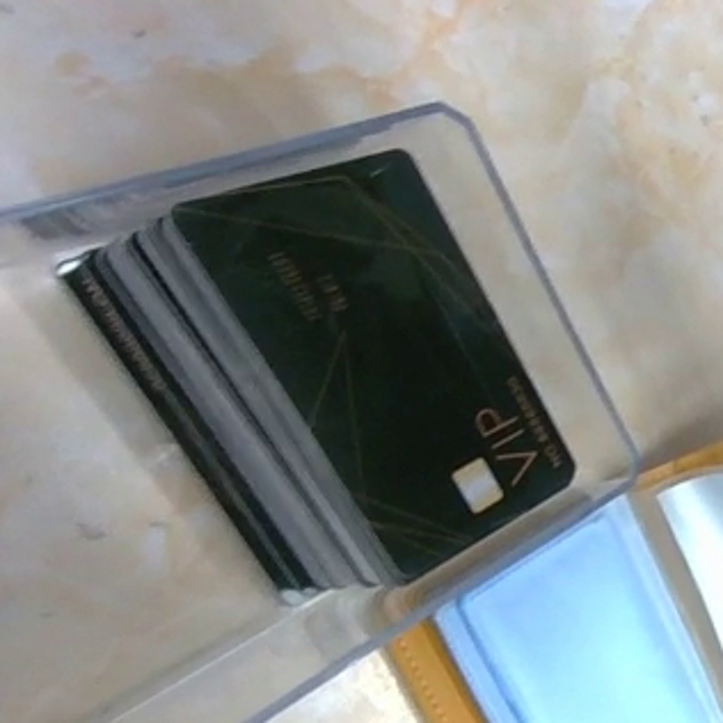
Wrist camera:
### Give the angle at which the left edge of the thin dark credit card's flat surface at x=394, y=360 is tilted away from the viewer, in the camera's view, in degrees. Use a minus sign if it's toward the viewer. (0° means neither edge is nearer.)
-26

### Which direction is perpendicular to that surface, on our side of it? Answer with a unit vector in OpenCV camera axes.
(0.41, -0.14, -0.90)

